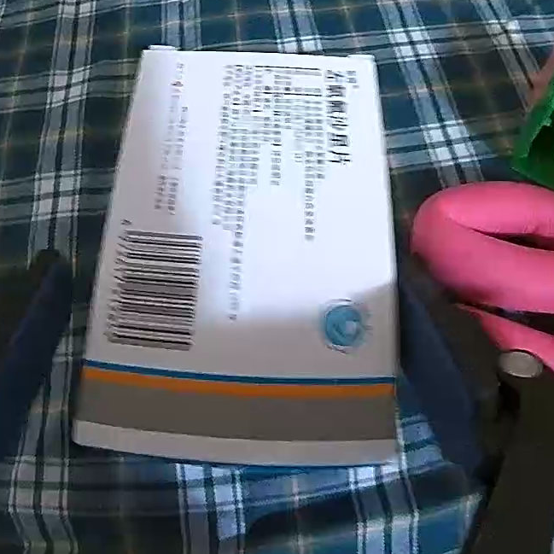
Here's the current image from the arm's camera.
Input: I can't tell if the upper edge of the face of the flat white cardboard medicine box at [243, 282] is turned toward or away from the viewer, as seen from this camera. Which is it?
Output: away from the viewer
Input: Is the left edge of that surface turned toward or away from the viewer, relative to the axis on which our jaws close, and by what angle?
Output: 3 degrees away from the viewer
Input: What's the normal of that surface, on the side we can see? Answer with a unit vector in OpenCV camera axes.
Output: (0.05, -0.29, -0.96)
